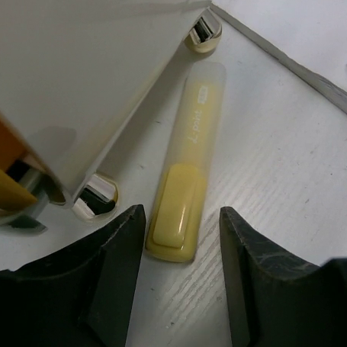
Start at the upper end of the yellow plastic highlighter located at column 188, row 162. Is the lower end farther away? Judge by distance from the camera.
no
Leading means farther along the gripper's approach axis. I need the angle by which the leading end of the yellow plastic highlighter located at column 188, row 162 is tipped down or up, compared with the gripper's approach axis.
up by 14 degrees
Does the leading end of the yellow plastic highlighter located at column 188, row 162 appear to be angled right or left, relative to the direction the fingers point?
right
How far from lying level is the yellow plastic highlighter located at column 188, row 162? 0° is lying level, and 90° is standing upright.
2 degrees
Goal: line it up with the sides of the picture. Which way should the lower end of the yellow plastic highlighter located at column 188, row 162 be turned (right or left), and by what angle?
turn it right by 13 degrees
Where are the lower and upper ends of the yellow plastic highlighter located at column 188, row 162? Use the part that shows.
column 165, row 259 and column 211, row 61
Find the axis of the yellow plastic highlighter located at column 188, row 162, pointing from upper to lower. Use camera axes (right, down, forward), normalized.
x=-0.22, y=0.88, z=-0.42
